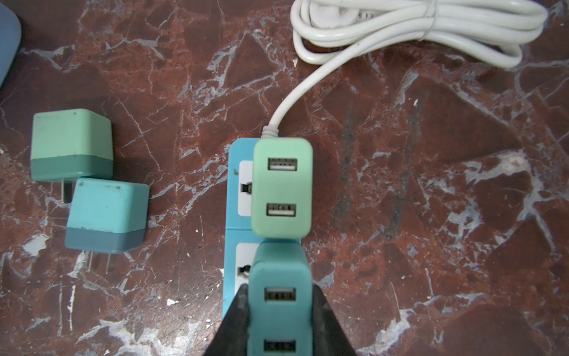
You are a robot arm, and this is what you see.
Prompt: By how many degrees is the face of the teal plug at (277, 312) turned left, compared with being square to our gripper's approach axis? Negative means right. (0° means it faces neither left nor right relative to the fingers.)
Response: 0

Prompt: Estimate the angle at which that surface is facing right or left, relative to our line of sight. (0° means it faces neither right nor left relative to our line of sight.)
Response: Right by 1 degree.

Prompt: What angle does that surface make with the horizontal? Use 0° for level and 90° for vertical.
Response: 2 degrees.

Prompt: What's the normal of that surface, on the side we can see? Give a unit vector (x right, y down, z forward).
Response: x=0.05, y=-0.09, z=-1.00

